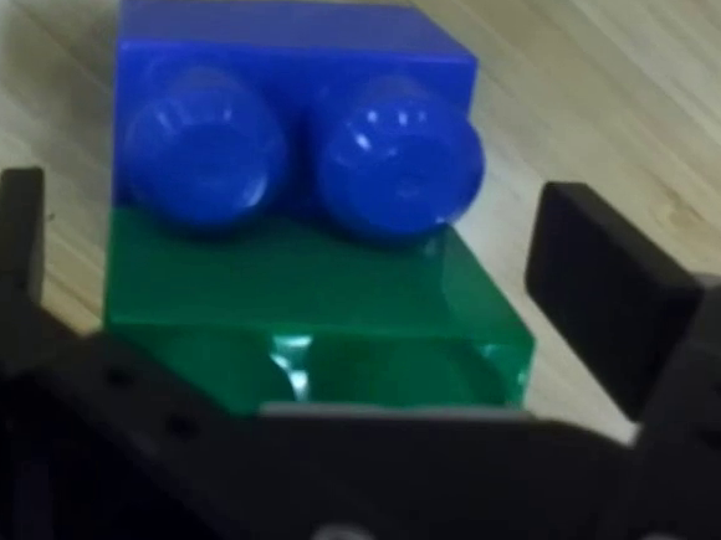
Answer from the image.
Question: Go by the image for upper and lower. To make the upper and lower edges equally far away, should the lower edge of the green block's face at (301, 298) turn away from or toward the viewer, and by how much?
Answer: turn it 53° away from the viewer

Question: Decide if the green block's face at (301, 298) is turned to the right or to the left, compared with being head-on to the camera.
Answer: right

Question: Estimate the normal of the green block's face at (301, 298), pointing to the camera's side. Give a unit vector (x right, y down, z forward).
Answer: [0.19, -0.81, -0.56]

